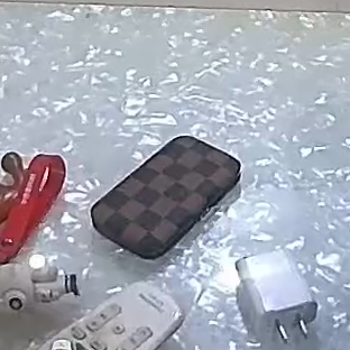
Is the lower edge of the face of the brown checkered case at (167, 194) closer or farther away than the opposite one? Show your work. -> Normal (right, down, forward): (-0.04, -0.71, -0.70)
Result: closer
